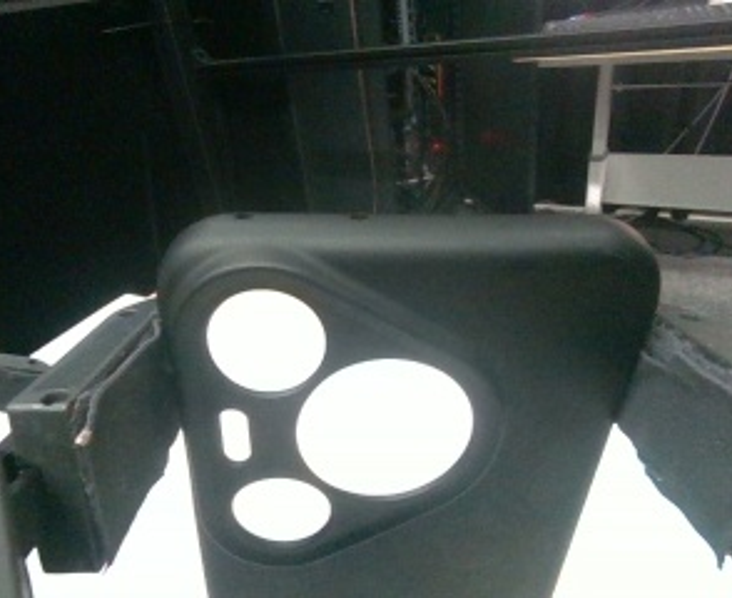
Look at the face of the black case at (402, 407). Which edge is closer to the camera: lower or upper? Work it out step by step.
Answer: Normal (right, down, forward): x=0.07, y=0.35, z=-0.94
Result: Upper.
